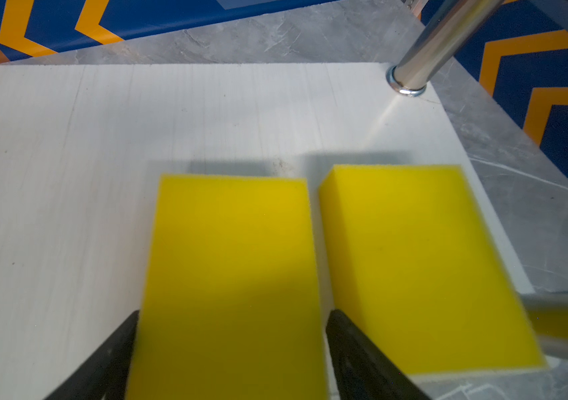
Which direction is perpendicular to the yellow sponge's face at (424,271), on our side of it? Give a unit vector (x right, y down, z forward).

(0.23, -0.37, -0.90)

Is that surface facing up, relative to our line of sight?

Yes

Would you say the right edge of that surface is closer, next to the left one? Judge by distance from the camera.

No

